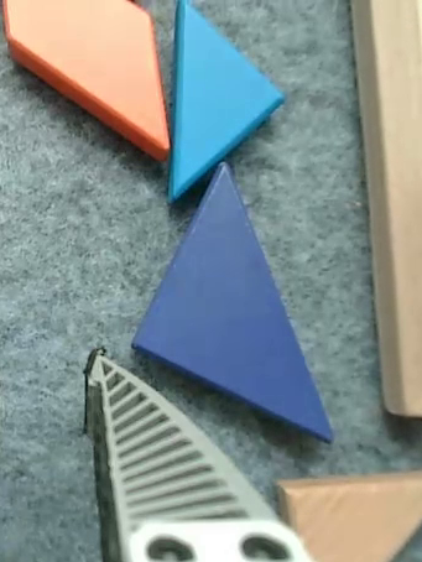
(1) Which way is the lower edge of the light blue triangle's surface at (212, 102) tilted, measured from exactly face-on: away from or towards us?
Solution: towards us
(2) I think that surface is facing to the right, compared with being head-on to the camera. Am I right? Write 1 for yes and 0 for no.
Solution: 1
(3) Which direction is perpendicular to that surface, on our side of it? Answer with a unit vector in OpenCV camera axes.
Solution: x=0.19, y=-0.10, z=-0.98
